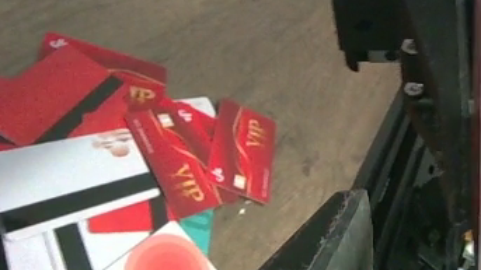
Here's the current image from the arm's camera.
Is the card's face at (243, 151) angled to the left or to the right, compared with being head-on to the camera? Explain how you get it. Normal (right, down, forward): x=0.52, y=-0.54, z=-0.67
Result: right
